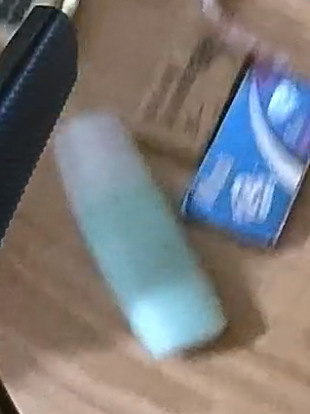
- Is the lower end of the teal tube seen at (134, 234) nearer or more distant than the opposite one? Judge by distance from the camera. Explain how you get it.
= Ends: lower (196, 350); upper (81, 112)
Axis, upper to lower (right, down, forward): x=0.39, y=0.87, z=-0.30
Result: Nearer
